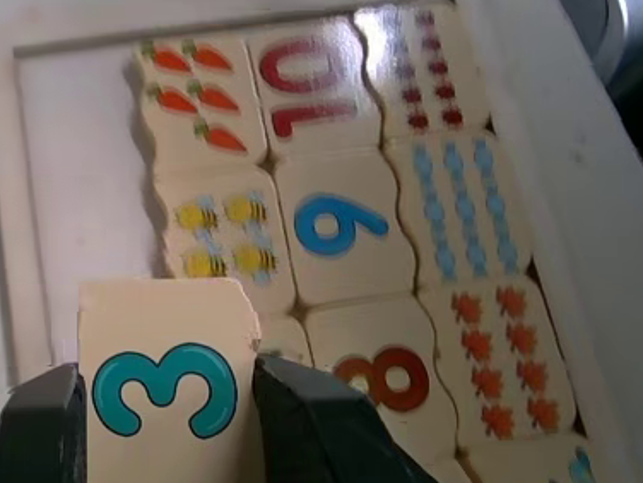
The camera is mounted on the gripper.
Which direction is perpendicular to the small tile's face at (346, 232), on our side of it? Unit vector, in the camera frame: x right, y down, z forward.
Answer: (0.30, -0.33, -0.90)
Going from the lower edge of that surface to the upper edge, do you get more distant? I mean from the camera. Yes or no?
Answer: yes
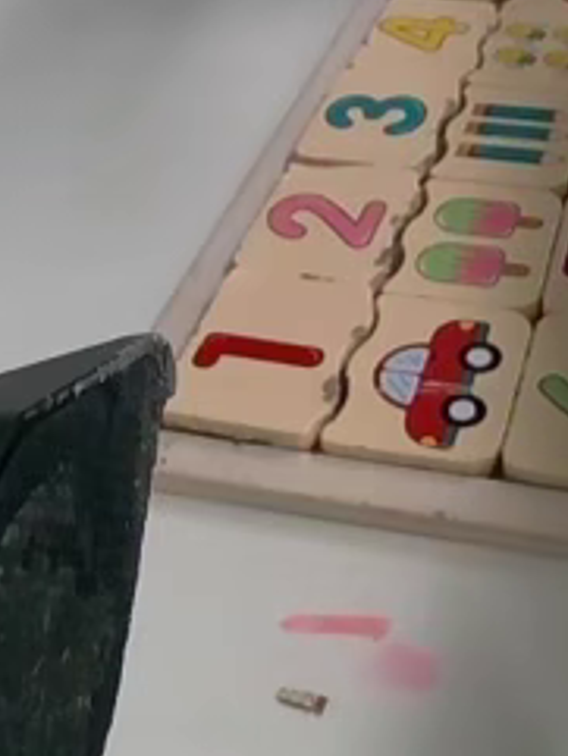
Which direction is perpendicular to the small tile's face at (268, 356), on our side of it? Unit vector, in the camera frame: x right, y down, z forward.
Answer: (-0.13, -0.73, -0.67)
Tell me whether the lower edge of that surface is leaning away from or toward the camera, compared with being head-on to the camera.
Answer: toward the camera
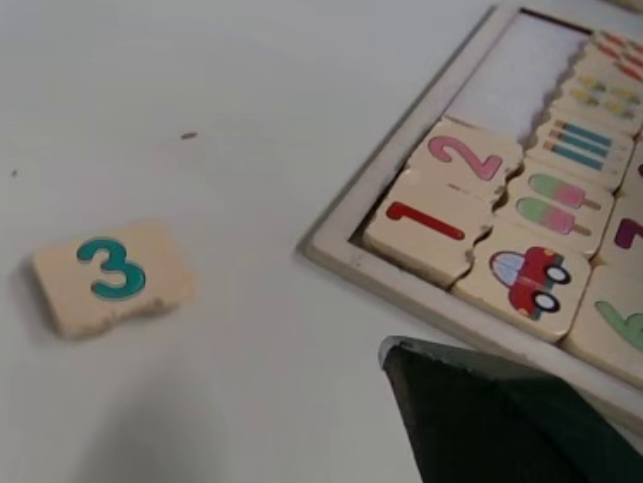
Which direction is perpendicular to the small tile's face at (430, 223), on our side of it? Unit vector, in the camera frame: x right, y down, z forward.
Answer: (0.30, -0.68, -0.67)
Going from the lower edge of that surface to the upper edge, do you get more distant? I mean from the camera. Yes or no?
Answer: yes
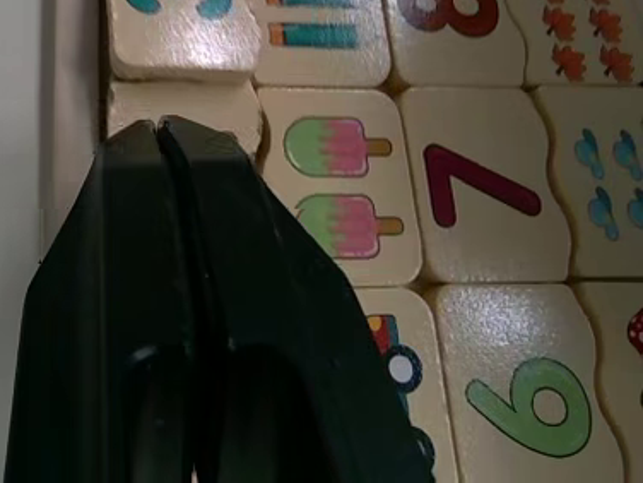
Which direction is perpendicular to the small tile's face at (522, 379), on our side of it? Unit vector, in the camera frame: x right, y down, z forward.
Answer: (0.42, -0.07, -0.91)
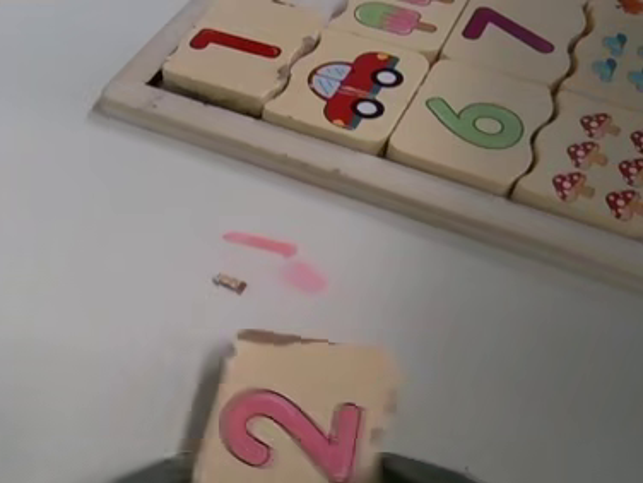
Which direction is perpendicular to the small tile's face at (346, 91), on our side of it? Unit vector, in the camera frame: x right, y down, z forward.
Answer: (0.12, -0.70, -0.70)
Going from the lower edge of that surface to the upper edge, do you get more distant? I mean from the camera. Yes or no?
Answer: yes
